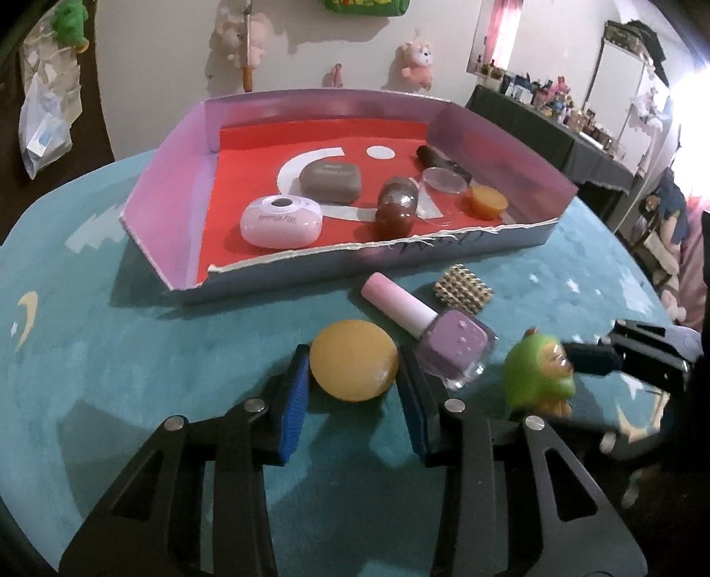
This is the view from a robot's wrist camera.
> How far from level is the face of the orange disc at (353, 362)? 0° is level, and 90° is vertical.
3°.
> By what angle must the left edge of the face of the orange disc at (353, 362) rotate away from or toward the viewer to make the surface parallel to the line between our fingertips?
Turn it 5° away from the viewer.
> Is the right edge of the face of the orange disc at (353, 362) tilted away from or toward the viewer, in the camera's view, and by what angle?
6° away from the viewer.
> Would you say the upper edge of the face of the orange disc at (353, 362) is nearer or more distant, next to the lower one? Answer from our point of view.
More distant.
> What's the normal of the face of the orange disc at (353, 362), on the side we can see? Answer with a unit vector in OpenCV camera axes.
[0.11, -0.56, -0.82]
